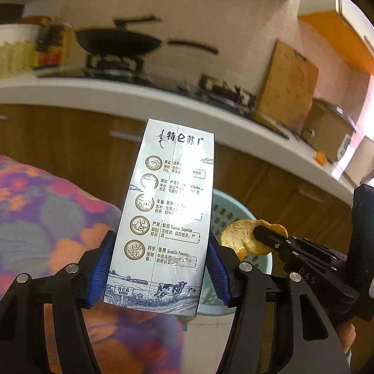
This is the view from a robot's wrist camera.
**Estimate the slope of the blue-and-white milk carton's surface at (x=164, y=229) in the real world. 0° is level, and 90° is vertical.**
28°

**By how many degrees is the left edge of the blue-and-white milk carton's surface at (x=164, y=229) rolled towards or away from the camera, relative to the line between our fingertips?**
4° towards the camera

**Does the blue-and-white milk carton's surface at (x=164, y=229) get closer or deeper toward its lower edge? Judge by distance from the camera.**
Closer

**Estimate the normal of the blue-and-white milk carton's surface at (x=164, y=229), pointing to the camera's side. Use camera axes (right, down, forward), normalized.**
x=0.22, y=-0.38, z=-0.90

